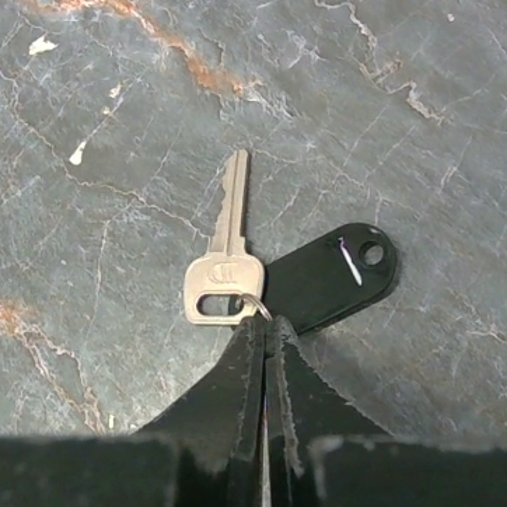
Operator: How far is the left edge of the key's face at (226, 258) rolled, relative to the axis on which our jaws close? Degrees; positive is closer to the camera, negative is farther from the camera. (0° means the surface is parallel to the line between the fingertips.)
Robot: -16
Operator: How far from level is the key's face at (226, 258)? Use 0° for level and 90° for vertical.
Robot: 2°
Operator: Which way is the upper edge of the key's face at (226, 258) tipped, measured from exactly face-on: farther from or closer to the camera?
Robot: Farther from the camera
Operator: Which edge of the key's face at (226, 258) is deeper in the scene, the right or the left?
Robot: The left edge
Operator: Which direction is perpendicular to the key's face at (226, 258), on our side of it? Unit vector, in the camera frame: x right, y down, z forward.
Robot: [-0.31, -0.28, -0.91]
